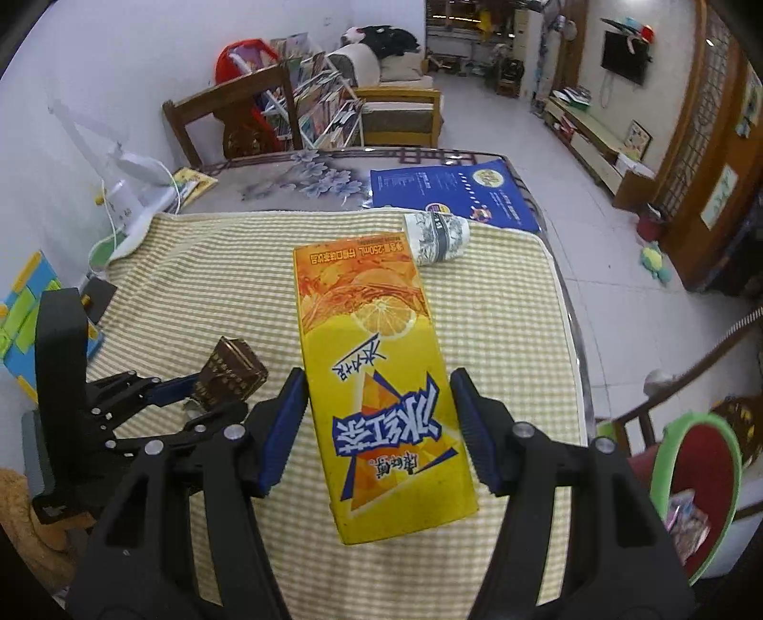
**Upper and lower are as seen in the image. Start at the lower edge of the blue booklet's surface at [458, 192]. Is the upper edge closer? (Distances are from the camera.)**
No.

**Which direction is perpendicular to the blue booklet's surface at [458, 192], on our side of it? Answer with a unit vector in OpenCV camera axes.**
[-0.05, -0.54, -0.84]

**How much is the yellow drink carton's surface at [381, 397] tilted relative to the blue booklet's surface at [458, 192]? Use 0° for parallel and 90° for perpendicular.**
5°.

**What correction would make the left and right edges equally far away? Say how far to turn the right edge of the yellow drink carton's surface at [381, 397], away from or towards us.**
Turn it 1° towards us.

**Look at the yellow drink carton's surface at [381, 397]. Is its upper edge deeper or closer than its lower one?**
Deeper.

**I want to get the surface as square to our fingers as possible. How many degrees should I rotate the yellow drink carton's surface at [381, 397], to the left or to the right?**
0°.

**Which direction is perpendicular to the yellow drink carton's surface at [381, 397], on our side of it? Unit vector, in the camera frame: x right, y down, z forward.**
[0.02, -0.48, -0.88]

